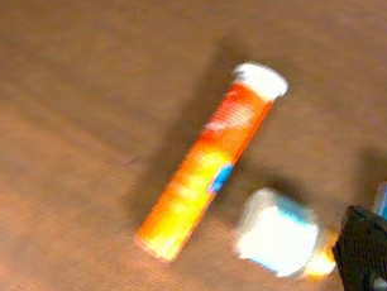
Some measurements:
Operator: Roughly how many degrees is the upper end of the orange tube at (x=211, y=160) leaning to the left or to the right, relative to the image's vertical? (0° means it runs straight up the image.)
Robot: Right by 32°.
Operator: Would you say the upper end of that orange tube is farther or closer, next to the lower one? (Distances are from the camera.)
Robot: Farther.
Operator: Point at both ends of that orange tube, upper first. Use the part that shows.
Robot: (x=268, y=68) and (x=153, y=255)
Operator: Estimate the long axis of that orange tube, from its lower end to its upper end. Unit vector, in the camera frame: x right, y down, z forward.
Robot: x=0.53, y=-0.83, z=0.16
